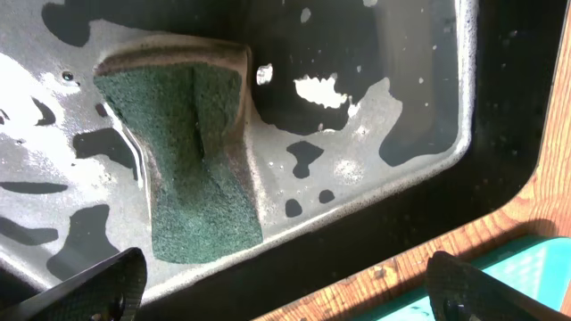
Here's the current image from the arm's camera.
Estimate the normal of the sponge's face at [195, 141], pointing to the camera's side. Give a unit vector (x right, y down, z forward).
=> (0.37, 0.48, -0.80)
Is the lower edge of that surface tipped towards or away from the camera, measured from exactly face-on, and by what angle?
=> 25° away from the camera
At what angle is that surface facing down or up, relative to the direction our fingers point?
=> 5° down
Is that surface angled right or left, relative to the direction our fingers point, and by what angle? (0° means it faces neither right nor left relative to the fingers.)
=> 22° right
